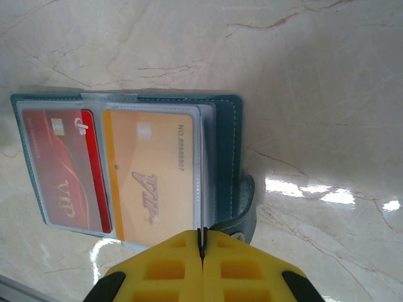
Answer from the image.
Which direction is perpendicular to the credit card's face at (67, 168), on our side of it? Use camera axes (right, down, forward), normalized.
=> x=-0.31, y=0.31, z=-0.90
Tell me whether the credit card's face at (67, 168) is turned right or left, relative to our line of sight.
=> Left.
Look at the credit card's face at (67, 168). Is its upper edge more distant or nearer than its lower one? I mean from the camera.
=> Nearer.
